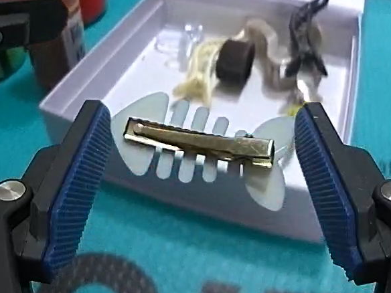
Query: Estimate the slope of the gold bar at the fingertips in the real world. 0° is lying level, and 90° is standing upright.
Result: 2°.
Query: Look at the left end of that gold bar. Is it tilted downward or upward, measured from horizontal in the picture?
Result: Upward.
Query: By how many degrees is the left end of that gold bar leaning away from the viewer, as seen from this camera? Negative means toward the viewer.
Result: 8
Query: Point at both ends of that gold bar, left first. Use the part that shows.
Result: (125,128) and (274,155)
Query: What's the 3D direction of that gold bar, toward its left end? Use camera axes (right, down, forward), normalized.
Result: x=-0.97, y=-0.19, z=0.14
